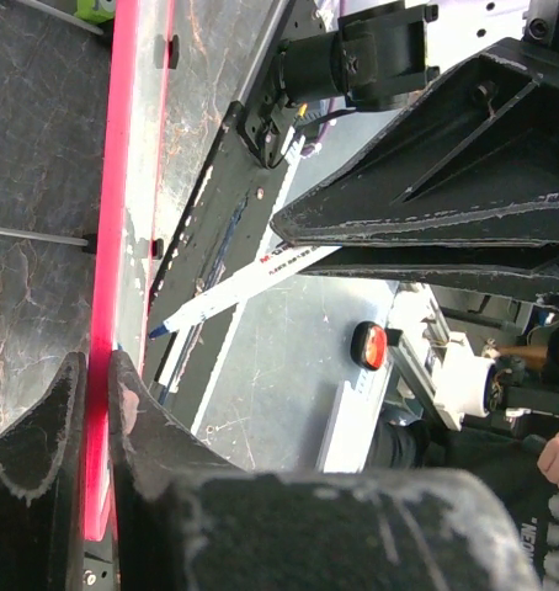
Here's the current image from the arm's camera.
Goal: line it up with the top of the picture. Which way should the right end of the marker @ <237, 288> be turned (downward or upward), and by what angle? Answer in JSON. {"turn": "down", "degrees": 28}
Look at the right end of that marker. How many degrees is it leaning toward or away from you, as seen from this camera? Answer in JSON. {"direction": "away", "degrees": 6}
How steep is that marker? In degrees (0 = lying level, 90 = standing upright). 39 deg
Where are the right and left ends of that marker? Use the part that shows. <332, 237> and <148, 336>
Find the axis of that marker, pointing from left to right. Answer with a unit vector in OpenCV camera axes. [0.86, -0.48, 0.16]
